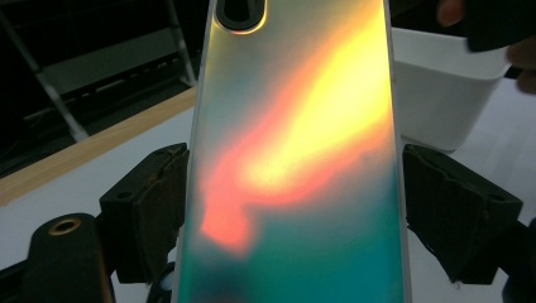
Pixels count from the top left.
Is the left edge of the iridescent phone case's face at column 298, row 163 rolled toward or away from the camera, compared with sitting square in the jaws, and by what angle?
away from the camera by 2 degrees
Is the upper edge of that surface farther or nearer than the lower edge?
farther
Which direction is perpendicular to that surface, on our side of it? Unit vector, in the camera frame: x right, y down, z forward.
x=-0.04, y=-0.22, z=-0.98
